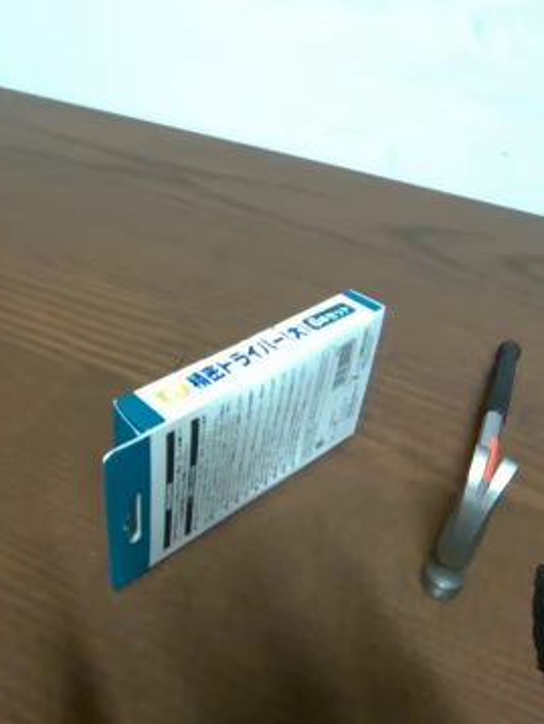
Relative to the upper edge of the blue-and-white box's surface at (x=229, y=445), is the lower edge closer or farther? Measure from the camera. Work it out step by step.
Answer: Normal (right, down, forward): x=0.70, y=0.48, z=-0.52
Result: farther
